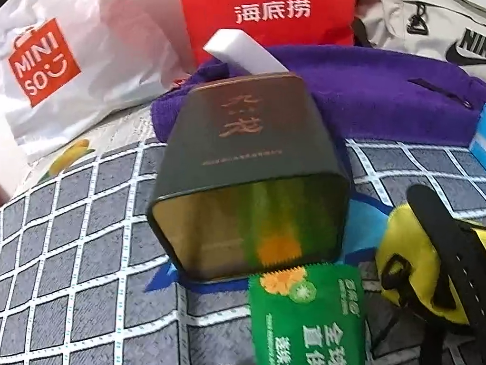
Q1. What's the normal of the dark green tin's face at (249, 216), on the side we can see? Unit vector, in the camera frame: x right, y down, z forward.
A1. (0.01, 0.64, -0.77)

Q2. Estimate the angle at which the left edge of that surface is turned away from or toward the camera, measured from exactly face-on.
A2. Toward by 3 degrees

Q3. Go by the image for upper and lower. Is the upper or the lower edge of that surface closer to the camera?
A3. Upper

